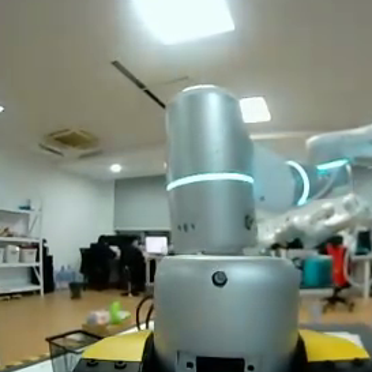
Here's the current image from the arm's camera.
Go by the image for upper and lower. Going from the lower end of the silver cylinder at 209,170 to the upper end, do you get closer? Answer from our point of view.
no
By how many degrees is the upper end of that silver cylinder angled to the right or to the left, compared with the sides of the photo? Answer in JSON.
{"direction": "left", "degrees": 3}
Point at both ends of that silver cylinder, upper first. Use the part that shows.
205,85 and 214,254
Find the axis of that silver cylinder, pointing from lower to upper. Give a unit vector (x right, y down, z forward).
(-0.05, -0.98, 0.19)
